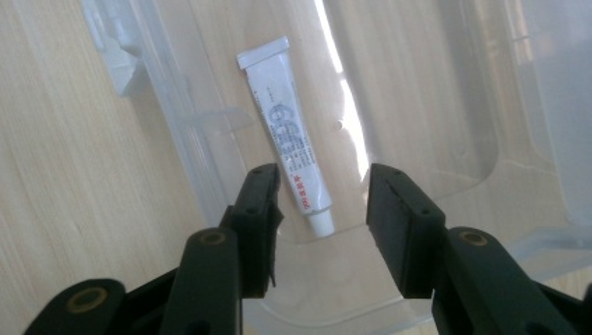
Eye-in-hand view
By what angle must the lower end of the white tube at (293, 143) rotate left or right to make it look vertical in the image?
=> turn it 20 degrees left
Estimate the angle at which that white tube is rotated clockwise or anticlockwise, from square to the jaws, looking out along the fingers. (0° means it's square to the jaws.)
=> 21 degrees anticlockwise
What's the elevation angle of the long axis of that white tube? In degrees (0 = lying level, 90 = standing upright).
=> 6 degrees
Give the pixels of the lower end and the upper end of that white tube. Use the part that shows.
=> (326, 235) and (257, 46)
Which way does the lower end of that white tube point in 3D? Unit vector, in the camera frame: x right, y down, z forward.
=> (0.34, 0.94, 0.03)
